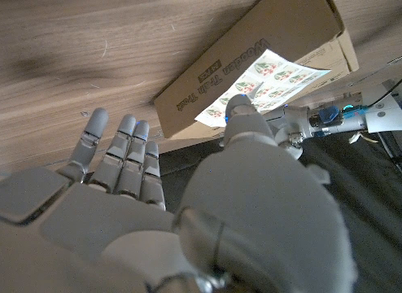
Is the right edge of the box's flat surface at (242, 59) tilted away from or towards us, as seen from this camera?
Towards us

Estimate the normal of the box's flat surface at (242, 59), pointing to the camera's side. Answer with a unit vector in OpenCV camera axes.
x=-0.53, y=0.04, z=-0.85

